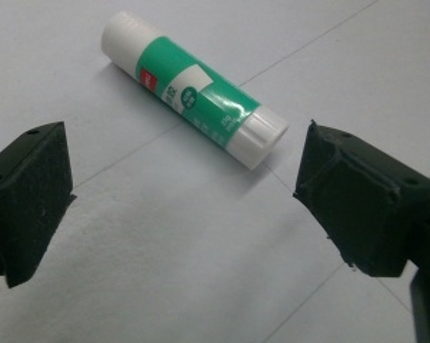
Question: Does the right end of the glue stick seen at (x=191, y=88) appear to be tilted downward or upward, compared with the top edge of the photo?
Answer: Down.

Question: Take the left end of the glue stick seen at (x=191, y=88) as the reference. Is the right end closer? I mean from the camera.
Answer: Yep.

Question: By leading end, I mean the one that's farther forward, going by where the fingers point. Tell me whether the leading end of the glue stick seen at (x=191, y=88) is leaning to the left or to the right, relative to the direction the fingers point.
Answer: Left.

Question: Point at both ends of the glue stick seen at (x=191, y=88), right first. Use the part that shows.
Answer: (x=271, y=149) and (x=107, y=24)

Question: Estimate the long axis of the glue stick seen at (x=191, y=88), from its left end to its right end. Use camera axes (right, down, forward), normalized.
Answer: x=0.76, y=0.64, z=-0.15

